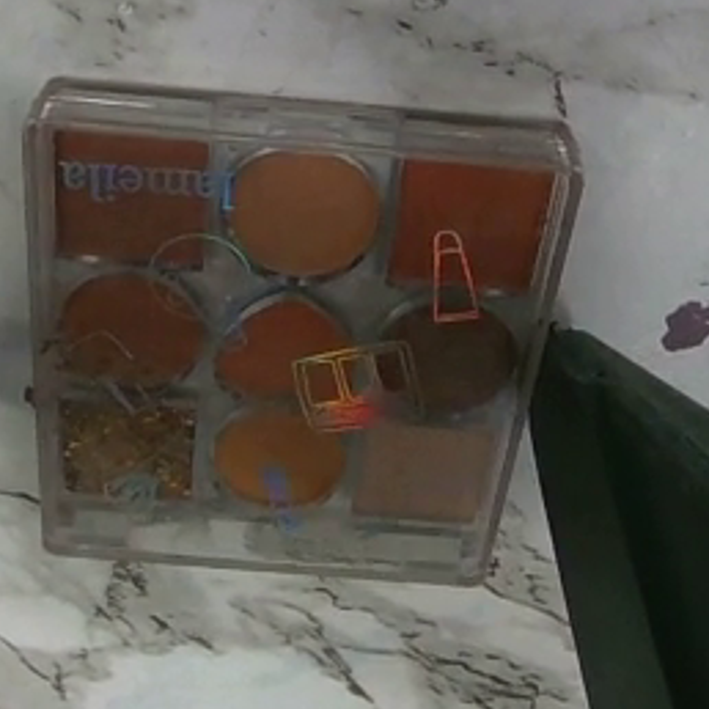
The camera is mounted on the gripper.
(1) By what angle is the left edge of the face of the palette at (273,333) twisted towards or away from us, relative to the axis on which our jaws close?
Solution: Away by 1°
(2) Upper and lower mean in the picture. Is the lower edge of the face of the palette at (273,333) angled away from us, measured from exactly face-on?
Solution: Yes
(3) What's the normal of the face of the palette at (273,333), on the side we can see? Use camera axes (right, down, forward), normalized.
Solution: (0.02, 0.61, -0.79)
